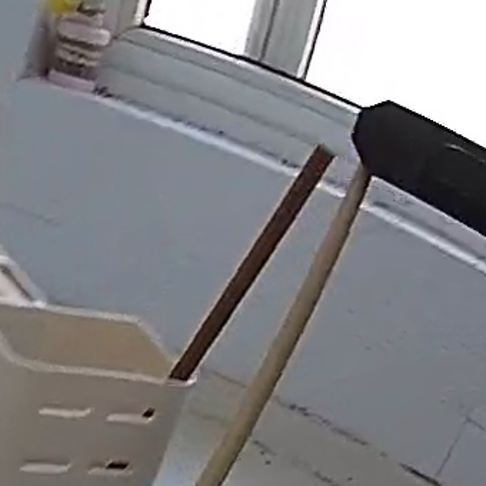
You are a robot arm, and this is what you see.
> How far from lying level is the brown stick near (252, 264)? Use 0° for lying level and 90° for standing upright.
76°
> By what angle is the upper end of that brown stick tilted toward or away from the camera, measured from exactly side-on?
6° toward
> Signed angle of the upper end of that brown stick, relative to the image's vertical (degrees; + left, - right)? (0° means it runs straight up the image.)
-33
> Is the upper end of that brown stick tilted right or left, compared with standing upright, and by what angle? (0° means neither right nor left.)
13° right
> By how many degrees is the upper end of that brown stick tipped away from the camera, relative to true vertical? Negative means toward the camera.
7
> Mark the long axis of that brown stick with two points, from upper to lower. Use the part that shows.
(326, 147) and (174, 381)
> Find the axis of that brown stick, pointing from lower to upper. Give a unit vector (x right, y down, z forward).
(0.56, -0.82, -0.09)
